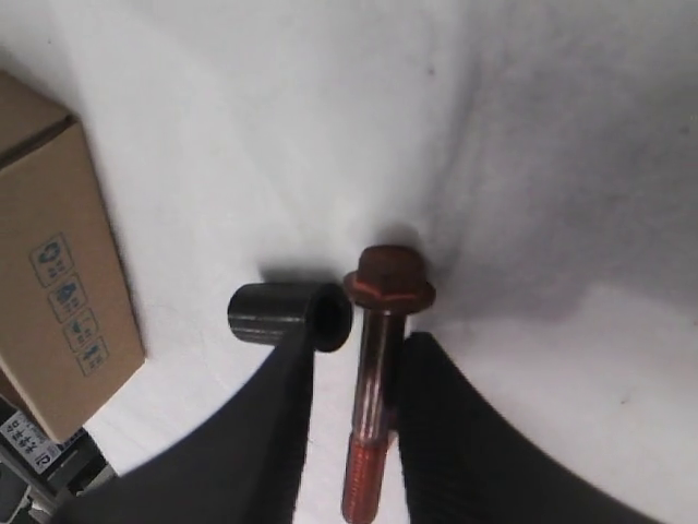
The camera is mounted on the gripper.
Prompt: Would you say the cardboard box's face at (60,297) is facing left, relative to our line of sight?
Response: Nope.

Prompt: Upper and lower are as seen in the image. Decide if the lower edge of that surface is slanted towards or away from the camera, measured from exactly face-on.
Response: Away from the camera.

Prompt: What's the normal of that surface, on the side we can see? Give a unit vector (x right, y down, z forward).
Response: [0.82, 0.51, -0.28]

